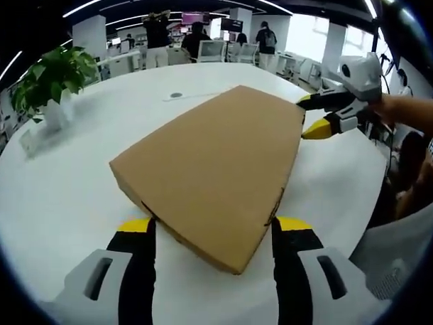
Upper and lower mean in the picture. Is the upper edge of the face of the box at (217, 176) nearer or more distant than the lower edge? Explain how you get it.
Normal (right, down, forward): (0.08, -0.66, -0.75)
Result: more distant
